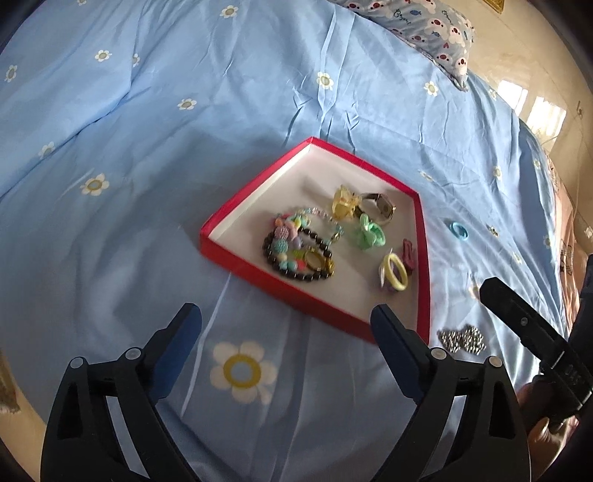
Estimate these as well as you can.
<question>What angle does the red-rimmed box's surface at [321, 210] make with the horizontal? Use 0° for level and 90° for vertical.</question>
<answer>2 degrees</answer>
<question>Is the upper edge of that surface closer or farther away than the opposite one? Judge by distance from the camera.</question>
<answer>Farther away</answer>
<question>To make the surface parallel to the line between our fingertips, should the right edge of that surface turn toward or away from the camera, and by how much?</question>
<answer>Turn it toward the camera by 13 degrees</answer>
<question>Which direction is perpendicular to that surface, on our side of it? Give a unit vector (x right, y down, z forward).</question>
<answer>x=0.27, y=-0.66, z=-0.70</answer>
